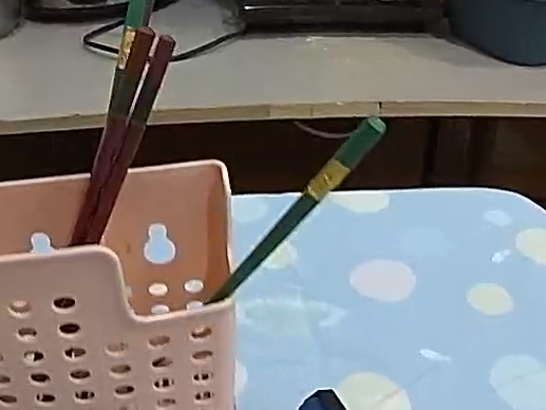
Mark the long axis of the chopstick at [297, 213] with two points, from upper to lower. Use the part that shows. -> [380, 119] and [210, 305]
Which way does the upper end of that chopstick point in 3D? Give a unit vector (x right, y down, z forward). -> [0.51, -0.58, -0.63]
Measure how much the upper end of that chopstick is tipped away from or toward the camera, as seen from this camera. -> toward the camera by 40 deg
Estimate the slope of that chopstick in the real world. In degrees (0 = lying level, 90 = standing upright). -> 56 deg
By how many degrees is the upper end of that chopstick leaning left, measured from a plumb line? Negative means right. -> -32
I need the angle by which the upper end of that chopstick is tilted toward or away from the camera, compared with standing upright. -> toward the camera by 14 deg
